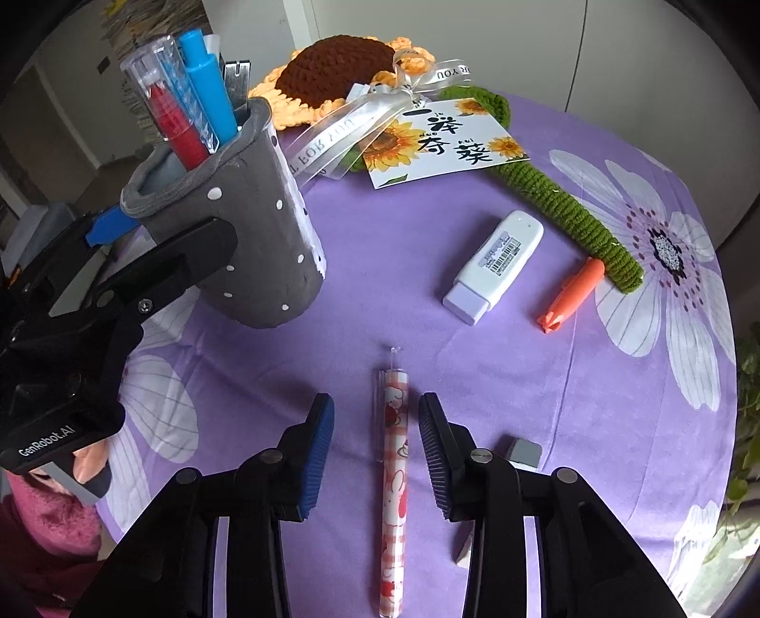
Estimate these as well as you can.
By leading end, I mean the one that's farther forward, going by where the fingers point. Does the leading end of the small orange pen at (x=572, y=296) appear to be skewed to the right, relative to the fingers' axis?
Yep
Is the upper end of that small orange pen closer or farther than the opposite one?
Farther
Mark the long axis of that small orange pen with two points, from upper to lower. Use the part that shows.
(x=601, y=260) and (x=542, y=330)
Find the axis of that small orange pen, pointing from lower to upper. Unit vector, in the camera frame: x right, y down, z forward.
(0.79, -0.59, 0.17)
